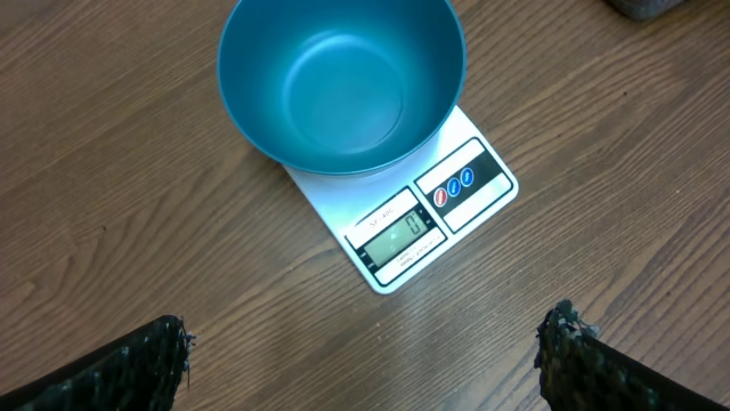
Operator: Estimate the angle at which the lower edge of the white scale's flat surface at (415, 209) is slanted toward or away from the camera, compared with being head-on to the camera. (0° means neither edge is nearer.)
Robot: Toward the camera by 6°.
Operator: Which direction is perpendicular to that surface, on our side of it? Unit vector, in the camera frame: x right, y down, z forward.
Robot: [0.03, -0.12, -0.99]
